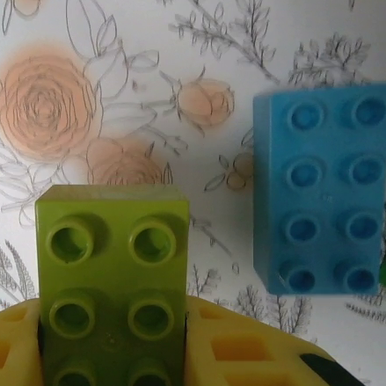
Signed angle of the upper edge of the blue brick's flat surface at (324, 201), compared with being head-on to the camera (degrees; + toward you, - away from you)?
15
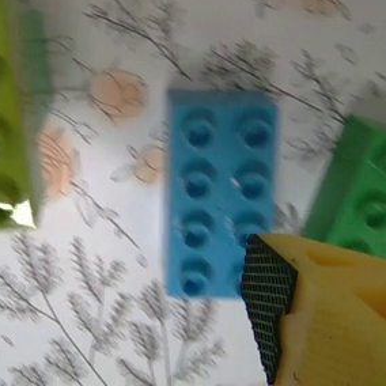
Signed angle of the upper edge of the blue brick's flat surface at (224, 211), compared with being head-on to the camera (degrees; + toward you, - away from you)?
25
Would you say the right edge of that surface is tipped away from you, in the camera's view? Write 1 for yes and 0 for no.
1
